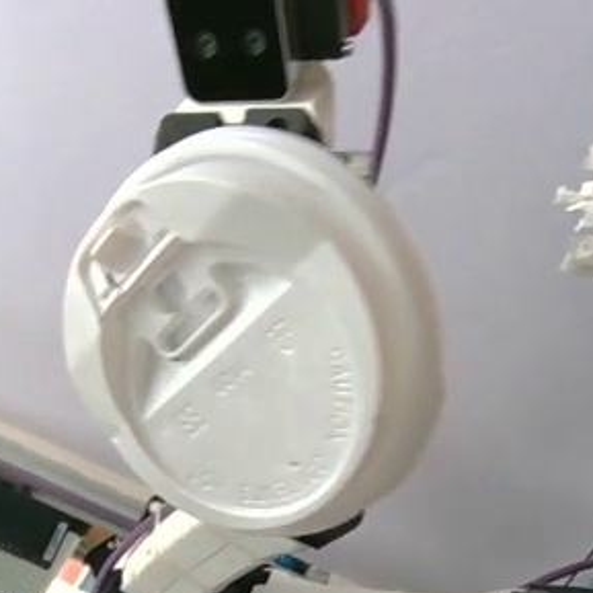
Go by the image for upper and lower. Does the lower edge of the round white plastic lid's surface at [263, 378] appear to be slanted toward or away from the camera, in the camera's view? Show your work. Normal (right, down, forward): [-0.43, 0.14, -0.89]
Result: Away.
